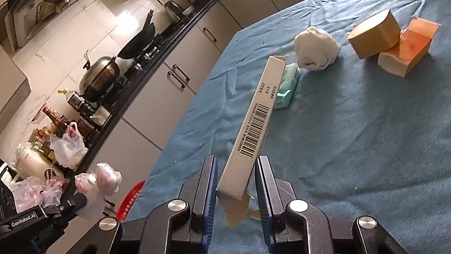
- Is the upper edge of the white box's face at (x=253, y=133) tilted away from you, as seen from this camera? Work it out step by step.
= Normal (right, down, forward): x=-0.02, y=-0.54, z=-0.84
Result: Yep
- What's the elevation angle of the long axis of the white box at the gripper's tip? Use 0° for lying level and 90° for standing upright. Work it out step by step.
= Ends: upper (x=280, y=56); lower (x=228, y=197)
Axis, lower to upper (right, down, forward): x=0.37, y=-0.79, z=0.50
Up: x=-0.62, y=-0.60, z=-0.51
Result: 1°
